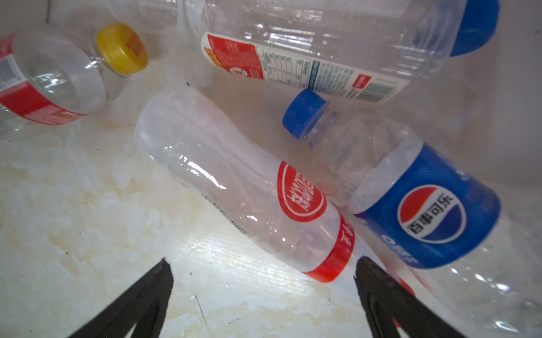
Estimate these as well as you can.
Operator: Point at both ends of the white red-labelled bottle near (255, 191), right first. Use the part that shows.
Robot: (372, 286) and (148, 103)
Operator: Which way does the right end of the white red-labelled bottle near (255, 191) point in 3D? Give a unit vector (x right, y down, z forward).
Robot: x=0.79, y=0.61, z=0.08
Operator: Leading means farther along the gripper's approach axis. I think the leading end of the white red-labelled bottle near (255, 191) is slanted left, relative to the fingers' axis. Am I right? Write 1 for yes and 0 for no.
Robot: 1
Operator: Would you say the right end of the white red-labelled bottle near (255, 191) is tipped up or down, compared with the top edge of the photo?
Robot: Down.
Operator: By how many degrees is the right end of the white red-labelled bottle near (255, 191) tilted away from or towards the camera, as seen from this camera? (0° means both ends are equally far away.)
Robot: Away by 7°.
